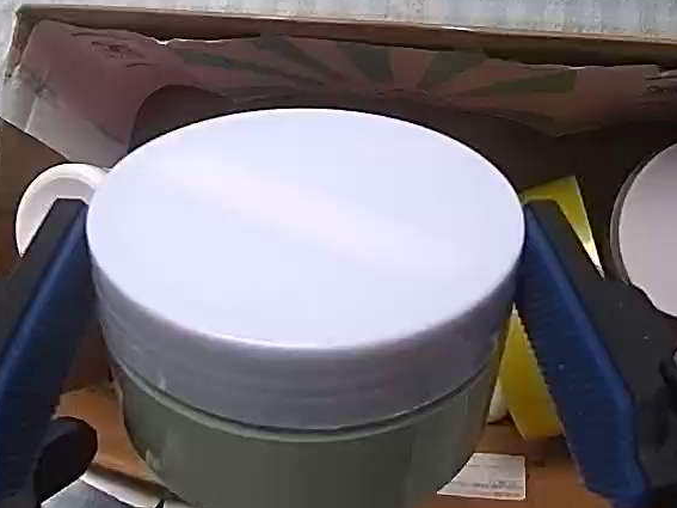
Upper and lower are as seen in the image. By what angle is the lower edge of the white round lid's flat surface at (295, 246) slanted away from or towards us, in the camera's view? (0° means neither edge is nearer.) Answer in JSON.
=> {"direction": "towards", "degrees": 51}
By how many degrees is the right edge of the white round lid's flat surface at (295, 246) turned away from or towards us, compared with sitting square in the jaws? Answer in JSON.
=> {"direction": "none", "degrees": 0}
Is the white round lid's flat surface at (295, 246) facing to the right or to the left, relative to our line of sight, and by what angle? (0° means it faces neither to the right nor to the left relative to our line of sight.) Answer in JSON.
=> {"direction": "none", "degrees": 0}
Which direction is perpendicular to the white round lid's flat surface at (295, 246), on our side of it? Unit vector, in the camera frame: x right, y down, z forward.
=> (0.03, -0.77, -0.64)
